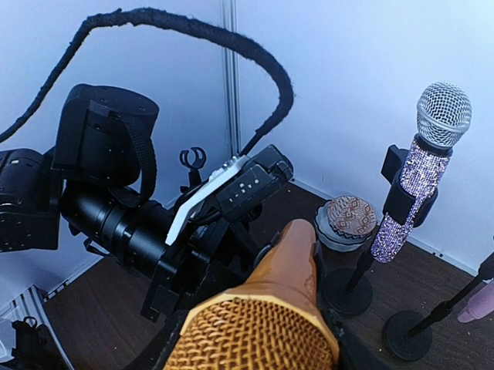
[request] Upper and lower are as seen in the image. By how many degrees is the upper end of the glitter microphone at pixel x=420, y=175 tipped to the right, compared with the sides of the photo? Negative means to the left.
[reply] 24
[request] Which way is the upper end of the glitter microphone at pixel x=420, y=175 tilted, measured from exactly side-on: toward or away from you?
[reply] toward me
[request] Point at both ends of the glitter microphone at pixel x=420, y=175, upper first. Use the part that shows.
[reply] x=452, y=84 and x=376, y=260
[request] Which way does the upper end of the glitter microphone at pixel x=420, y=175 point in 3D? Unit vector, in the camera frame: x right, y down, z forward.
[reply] (-0.08, -0.72, -0.69)
